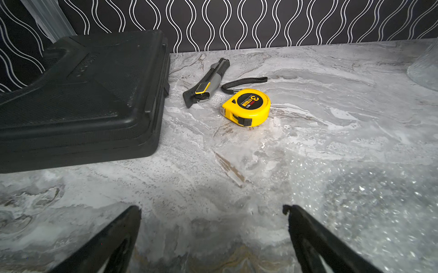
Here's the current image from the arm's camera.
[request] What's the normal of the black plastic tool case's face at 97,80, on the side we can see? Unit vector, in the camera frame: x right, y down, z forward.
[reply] (0.00, -0.62, -0.78)
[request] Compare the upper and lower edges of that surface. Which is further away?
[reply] the upper edge
